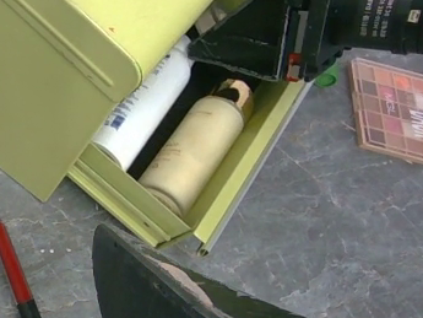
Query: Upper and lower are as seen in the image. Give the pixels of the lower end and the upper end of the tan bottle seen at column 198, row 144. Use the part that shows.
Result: column 157, row 202 and column 243, row 82
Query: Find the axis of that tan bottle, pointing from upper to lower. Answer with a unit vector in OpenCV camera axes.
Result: x=-0.40, y=0.65, z=-0.65
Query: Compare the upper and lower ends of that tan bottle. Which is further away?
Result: The upper end
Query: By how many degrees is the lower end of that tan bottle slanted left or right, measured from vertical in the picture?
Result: Left by 35°
